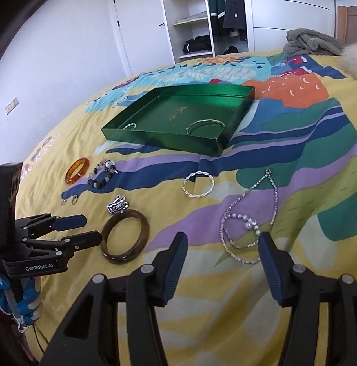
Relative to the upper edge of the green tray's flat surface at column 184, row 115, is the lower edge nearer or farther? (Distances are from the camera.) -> Nearer
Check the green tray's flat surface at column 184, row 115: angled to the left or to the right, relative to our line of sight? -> Left
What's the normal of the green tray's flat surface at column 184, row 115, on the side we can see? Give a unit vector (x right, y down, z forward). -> [-0.30, -0.62, -0.72]
